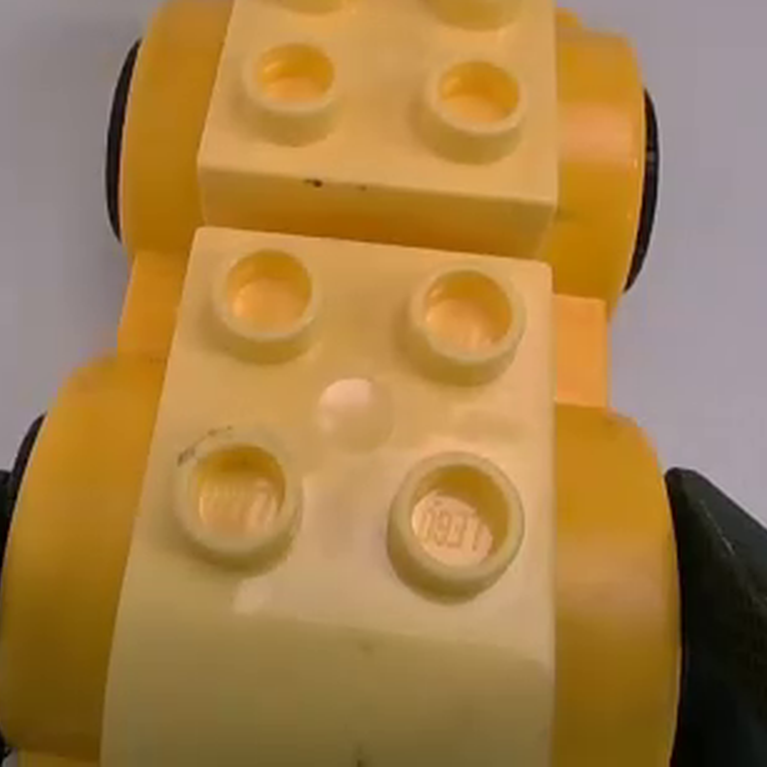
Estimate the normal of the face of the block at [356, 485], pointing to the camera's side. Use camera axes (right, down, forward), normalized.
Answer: x=0.08, y=-0.33, z=-0.94
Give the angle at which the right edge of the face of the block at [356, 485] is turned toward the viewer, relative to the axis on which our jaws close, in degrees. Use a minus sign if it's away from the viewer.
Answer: -2
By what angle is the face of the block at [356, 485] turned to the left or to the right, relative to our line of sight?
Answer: 3 degrees to the right
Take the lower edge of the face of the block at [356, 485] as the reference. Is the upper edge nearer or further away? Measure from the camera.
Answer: Further away
